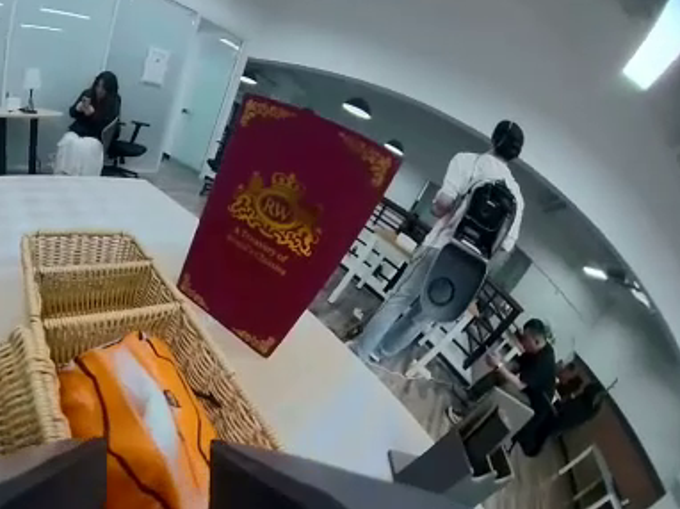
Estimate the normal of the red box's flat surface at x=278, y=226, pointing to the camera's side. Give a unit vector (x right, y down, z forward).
(-0.14, 0.18, -0.98)
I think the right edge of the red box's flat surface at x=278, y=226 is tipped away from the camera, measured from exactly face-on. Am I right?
No
